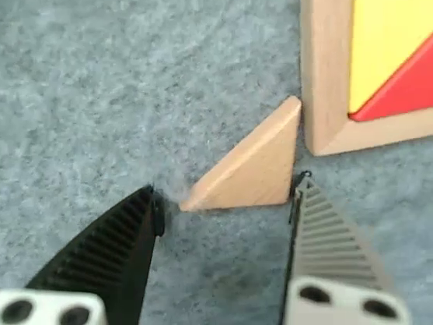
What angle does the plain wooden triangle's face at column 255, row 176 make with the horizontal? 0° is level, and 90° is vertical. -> 3°
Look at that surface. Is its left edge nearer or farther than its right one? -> nearer
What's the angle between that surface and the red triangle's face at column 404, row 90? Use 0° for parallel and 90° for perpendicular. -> 1°
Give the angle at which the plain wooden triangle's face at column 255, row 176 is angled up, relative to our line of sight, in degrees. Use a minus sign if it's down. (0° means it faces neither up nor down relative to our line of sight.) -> -35
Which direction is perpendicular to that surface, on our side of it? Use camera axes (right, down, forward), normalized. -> (0.10, 0.54, -0.84)
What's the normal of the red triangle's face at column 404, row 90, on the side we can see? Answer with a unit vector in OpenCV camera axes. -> (0.12, 0.54, -0.83)
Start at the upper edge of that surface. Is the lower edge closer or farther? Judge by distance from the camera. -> farther
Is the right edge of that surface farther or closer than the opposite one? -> farther
